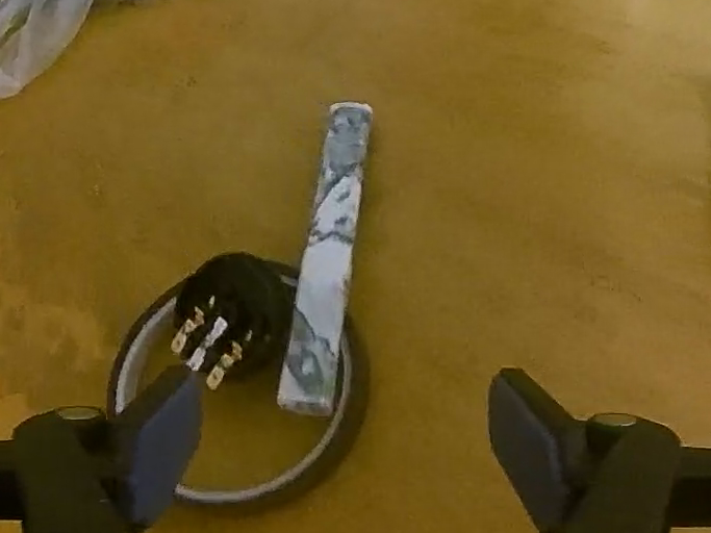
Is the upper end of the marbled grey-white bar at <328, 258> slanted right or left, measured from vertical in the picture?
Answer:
Right.
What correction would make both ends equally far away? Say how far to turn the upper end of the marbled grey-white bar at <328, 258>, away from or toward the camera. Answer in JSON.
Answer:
{"turn": "toward", "degrees": 33}
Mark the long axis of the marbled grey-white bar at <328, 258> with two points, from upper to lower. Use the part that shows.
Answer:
<352, 102> and <304, 413>
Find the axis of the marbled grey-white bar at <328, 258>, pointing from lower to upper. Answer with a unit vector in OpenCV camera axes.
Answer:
[0.11, -0.85, 0.52]
